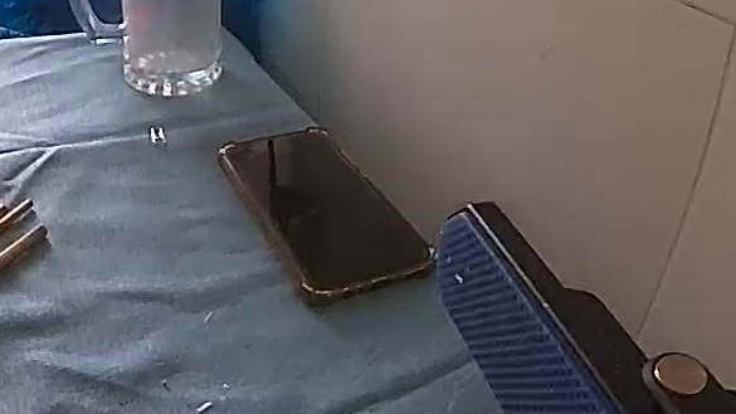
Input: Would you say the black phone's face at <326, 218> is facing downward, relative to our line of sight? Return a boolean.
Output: false
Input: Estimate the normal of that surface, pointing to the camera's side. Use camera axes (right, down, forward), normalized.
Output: (0.05, -0.81, -0.59)
